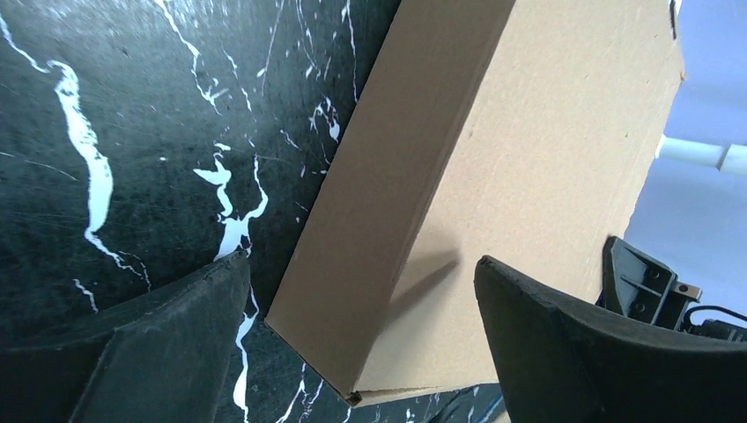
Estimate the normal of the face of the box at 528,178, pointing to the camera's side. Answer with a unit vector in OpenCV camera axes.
x=0.67, y=0.25, z=-0.70
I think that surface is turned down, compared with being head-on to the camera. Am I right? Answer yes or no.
Yes
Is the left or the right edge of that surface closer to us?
The left edge
